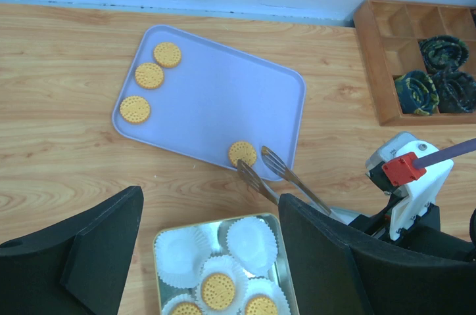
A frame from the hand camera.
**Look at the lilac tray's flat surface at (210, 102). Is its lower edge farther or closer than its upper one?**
Closer

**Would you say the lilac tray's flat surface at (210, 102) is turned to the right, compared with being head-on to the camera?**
Yes

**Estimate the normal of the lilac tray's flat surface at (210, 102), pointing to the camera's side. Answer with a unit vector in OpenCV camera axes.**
(0.28, -0.26, -0.92)

